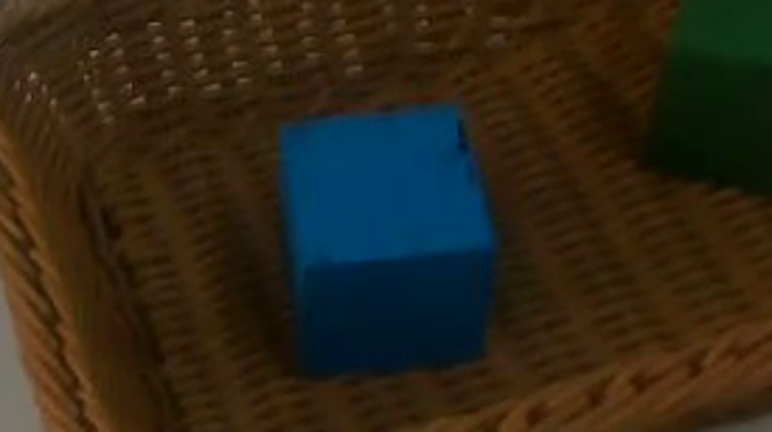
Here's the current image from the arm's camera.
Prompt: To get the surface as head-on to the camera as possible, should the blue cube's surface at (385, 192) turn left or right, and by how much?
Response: turn it left by 2 degrees

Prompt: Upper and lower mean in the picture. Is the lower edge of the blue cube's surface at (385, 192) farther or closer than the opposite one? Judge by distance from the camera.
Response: closer

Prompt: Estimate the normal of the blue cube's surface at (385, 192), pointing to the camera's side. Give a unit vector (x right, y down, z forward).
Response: (0.02, -0.64, -0.77)

